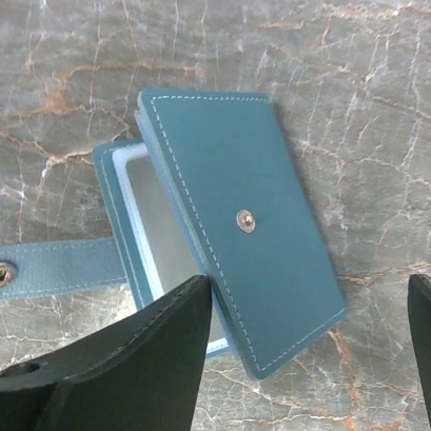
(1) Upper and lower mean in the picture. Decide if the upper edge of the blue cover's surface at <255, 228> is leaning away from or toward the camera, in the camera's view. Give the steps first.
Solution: Normal (right, down, forward): x=0.66, y=-0.32, z=-0.67
Result: away from the camera
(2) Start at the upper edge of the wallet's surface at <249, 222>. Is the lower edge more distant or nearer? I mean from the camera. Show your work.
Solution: Normal (right, down, forward): x=0.66, y=-0.32, z=-0.68
Result: nearer
